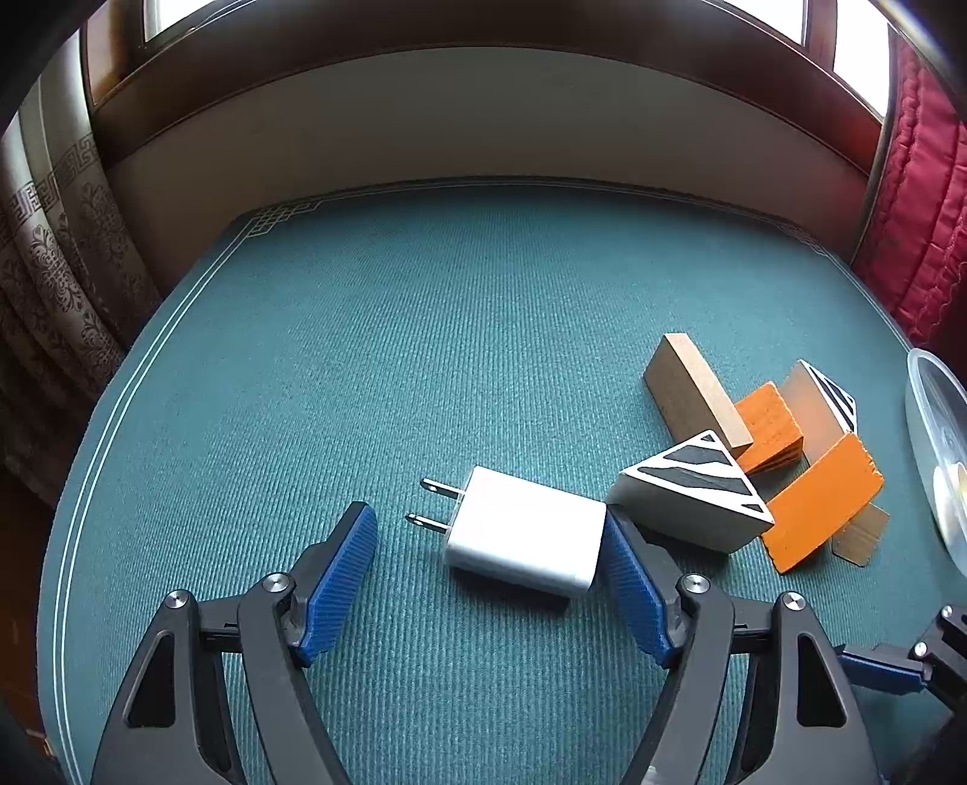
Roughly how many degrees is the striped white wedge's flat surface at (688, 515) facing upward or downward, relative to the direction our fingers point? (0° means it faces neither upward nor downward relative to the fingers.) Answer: 32° down
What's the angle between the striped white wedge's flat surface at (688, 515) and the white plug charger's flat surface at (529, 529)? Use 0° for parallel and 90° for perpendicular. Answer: 85°
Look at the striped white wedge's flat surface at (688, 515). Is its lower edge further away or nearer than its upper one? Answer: further away
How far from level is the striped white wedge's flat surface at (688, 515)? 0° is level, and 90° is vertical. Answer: 84°
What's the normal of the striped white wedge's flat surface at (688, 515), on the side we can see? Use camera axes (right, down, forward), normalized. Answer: x=-0.40, y=0.64, z=-0.65
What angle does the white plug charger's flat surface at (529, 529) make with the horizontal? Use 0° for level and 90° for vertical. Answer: 4°
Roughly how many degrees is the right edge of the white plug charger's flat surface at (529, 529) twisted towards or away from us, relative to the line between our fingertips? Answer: 3° away
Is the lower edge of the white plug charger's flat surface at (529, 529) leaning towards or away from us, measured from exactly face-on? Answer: towards
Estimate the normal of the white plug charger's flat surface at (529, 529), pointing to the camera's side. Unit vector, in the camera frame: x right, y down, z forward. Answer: x=0.07, y=-0.62, z=-0.78
